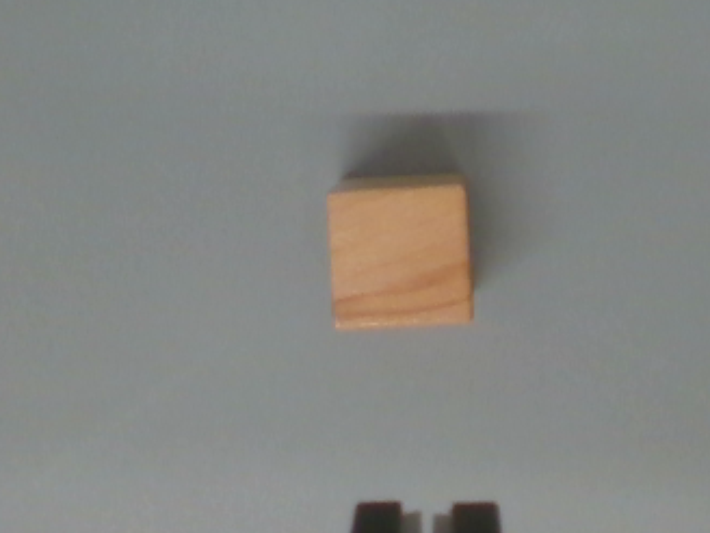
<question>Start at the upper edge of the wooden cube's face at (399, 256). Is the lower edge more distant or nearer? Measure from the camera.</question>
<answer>more distant</answer>
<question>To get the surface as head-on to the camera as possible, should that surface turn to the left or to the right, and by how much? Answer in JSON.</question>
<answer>{"turn": "right", "degrees": 3}</answer>
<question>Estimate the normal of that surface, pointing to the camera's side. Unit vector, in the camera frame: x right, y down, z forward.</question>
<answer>[-0.08, 0.18, -0.98]</answer>
